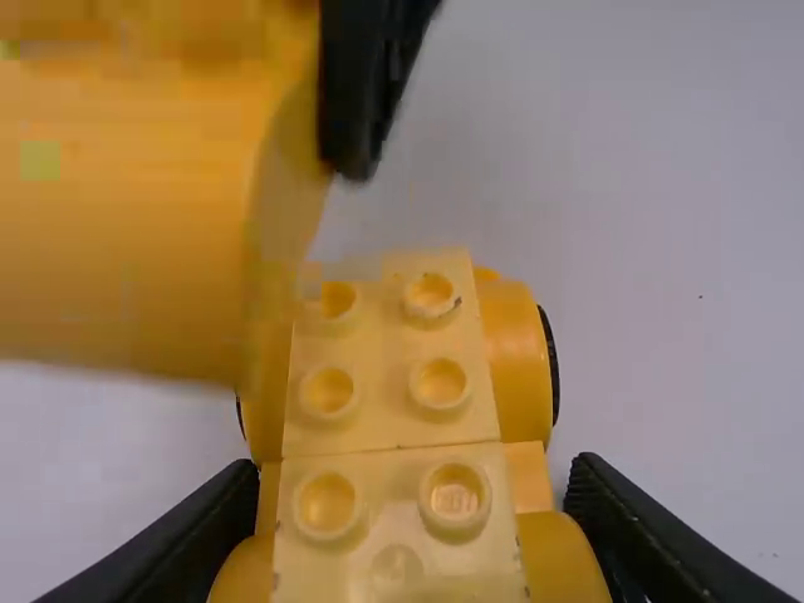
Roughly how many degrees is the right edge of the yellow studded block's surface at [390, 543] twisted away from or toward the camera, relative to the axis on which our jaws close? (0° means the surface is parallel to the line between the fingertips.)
2 degrees toward

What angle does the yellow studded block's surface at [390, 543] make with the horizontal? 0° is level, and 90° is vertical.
4 degrees

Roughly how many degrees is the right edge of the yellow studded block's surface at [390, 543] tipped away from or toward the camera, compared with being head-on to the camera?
5 degrees toward

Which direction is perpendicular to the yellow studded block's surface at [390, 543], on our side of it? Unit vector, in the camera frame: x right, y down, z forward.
[-0.07, -0.53, -0.84]

